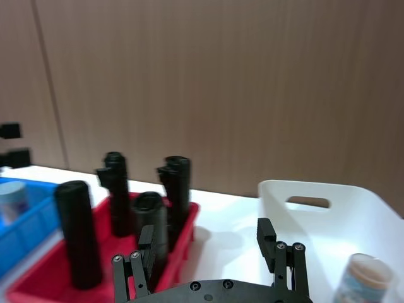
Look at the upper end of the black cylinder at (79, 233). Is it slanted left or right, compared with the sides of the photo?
Left.
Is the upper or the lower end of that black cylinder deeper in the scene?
Lower.
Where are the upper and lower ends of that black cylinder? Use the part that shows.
(68, 181) and (91, 287)
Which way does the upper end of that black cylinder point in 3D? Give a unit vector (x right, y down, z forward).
[0.01, -0.94, -0.35]
